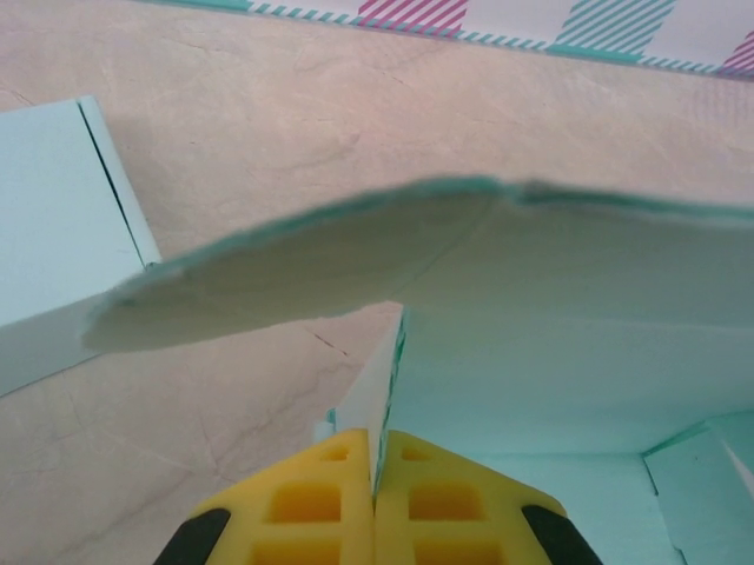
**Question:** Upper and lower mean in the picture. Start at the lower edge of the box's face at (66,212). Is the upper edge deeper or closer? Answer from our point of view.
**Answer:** deeper

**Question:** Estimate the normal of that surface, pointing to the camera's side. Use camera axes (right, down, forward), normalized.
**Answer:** x=0.18, y=-0.51, z=-0.84

